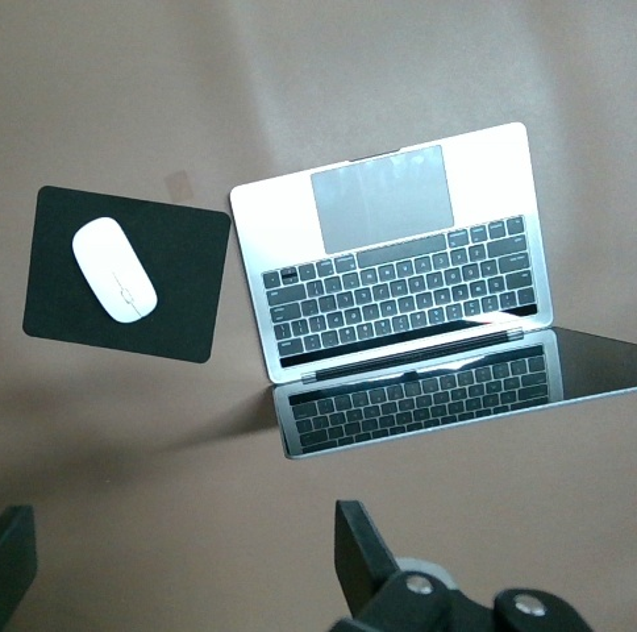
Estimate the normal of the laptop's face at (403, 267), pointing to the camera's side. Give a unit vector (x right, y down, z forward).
[0.15, 0.11, -0.98]
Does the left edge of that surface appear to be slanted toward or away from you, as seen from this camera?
Toward
